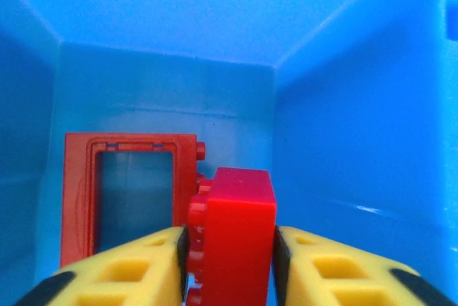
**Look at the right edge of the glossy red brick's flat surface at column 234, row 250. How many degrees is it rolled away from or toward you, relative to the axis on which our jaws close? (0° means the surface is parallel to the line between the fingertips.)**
Toward by 2 degrees.

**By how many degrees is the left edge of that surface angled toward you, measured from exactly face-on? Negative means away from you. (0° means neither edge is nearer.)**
-1

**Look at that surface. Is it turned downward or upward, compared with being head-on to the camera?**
Down.

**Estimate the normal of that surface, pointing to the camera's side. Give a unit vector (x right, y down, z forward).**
(-0.03, 0.22, -0.98)

